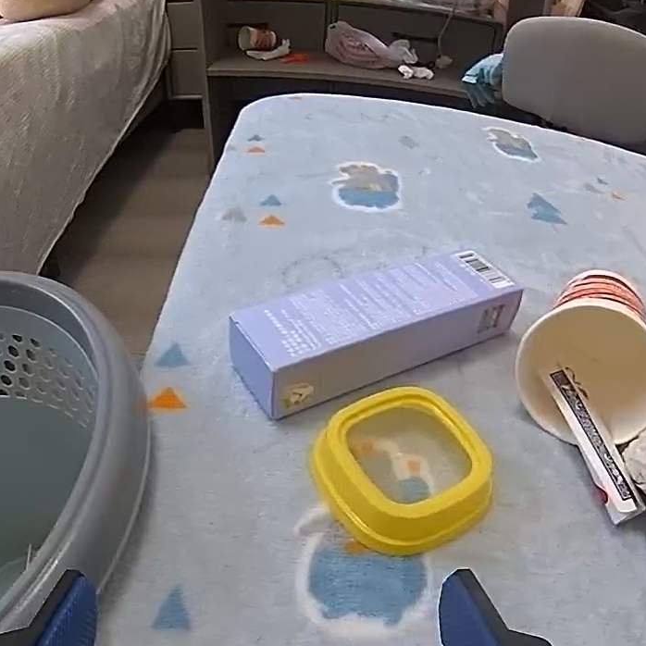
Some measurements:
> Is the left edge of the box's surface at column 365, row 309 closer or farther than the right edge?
closer
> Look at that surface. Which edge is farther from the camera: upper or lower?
the upper edge
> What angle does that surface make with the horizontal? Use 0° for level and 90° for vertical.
0°
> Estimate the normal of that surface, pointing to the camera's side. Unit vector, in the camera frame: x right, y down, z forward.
[0.08, -0.77, -0.64]
